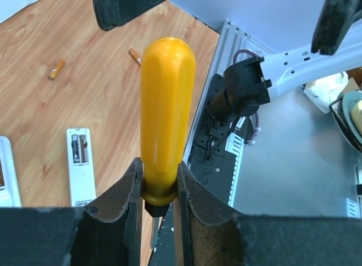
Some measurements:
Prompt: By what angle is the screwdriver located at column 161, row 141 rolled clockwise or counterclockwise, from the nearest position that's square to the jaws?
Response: 2° clockwise

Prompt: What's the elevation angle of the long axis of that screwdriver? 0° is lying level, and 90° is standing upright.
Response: 59°

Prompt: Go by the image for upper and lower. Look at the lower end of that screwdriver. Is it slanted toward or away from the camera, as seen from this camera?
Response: Away

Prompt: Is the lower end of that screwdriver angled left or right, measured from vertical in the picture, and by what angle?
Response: 4° left

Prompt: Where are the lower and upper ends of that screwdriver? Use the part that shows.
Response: column 153, row 247 and column 169, row 37

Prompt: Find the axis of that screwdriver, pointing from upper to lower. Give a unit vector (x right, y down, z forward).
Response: x=-0.11, y=0.73, z=0.67

